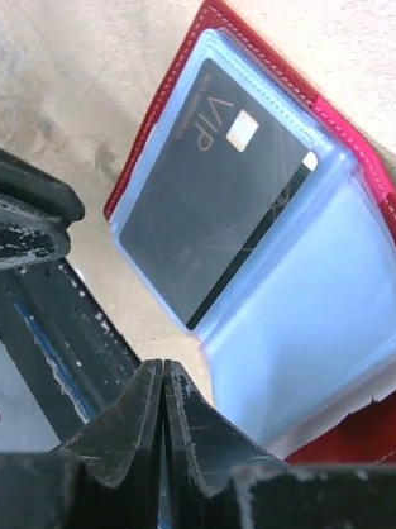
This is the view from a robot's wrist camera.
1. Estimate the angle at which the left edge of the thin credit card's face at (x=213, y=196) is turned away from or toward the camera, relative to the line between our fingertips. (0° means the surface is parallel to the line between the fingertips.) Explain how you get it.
Normal (right, down, forward): [-0.68, 0.18, -0.71]
Line between the fingertips: [1.00, 0.00, 0.06]
Result: 47 degrees away
